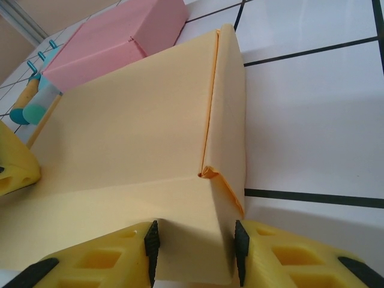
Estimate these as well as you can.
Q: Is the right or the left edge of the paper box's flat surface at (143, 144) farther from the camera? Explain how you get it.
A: Normal (right, down, forward): (-0.44, -0.51, -0.74)
Result: left
